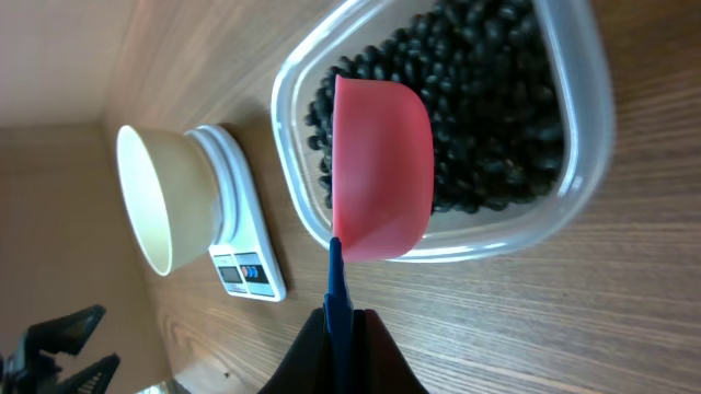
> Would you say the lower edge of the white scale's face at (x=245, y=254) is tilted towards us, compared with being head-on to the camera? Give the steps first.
Normal (right, down, forward): [-0.68, 0.31, -0.66]
Result: No.
